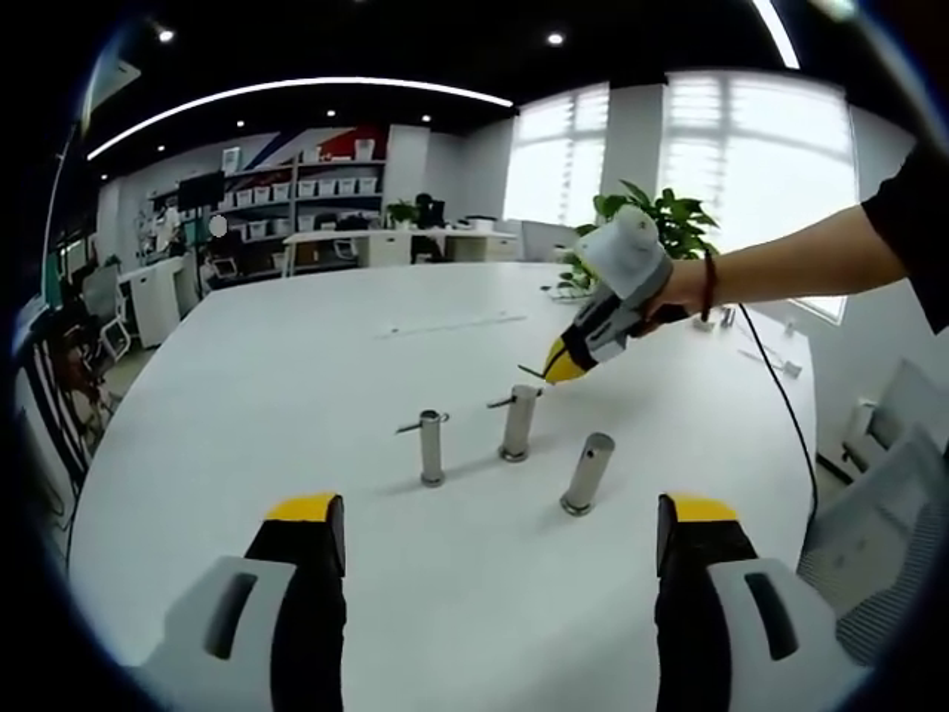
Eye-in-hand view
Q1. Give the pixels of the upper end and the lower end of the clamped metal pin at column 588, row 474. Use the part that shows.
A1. column 604, row 433 and column 571, row 514

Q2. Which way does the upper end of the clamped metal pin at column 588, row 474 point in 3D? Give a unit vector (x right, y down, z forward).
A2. x=0.07, y=-0.90, z=-0.43

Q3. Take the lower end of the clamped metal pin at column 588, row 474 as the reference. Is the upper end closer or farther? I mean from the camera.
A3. closer

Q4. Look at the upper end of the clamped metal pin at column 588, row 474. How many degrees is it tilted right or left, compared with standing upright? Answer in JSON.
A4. {"direction": "none", "degrees": 0}

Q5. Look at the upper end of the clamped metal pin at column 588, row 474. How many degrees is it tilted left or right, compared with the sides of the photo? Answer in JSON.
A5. {"direction": "right", "degrees": 22}

